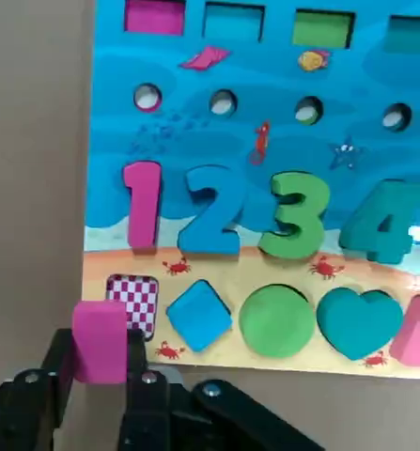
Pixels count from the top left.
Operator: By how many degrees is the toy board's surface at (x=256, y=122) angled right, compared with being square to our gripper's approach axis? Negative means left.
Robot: 1
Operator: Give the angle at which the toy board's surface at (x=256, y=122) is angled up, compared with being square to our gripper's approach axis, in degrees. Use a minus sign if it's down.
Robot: -4
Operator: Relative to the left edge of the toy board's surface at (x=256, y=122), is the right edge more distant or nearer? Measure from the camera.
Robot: More distant.
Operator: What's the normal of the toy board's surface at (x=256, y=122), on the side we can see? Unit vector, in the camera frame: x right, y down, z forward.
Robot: (0.23, 0.18, -0.96)
